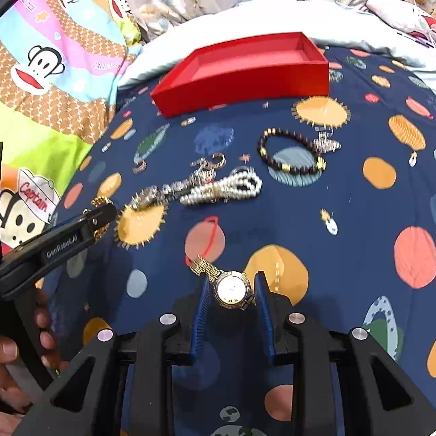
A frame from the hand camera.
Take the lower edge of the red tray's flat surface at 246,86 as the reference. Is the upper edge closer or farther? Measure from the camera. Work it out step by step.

Normal (right, down, forward): x=-0.15, y=0.89, z=-0.42
Result: Closer

